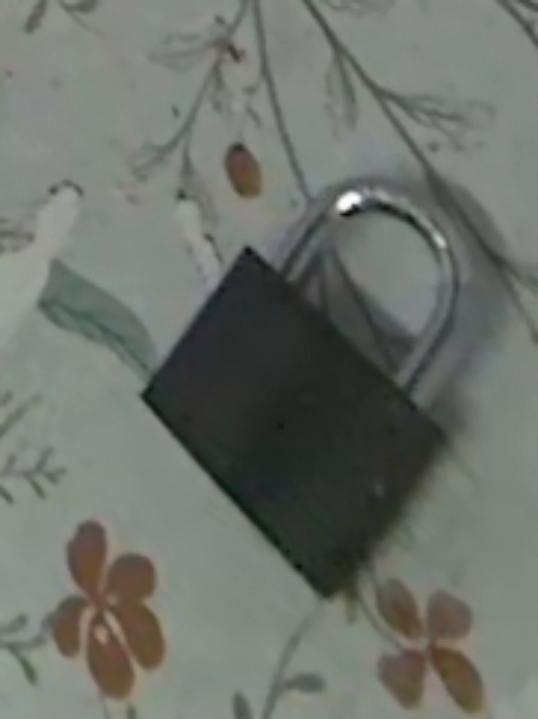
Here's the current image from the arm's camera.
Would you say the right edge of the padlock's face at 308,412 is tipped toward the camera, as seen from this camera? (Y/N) Y
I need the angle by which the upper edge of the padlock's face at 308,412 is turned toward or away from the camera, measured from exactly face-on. 19° away
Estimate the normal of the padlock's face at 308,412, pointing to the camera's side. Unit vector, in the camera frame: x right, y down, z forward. [-0.42, -0.31, -0.85]
